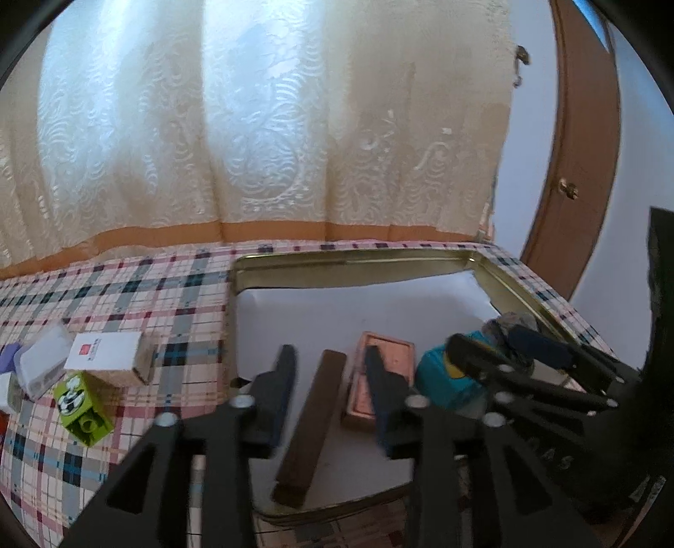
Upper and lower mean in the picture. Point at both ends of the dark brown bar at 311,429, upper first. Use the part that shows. 337,351 and 283,504
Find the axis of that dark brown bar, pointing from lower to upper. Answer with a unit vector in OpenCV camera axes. x=0.22, y=-0.45, z=0.87
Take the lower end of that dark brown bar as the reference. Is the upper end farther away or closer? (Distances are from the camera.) Farther away
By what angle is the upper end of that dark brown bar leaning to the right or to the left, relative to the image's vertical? Right by 19 degrees
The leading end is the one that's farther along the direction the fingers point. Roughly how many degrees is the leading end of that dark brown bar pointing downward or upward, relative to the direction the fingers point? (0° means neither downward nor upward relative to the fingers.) Up by 16 degrees
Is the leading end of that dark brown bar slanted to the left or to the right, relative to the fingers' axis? Right
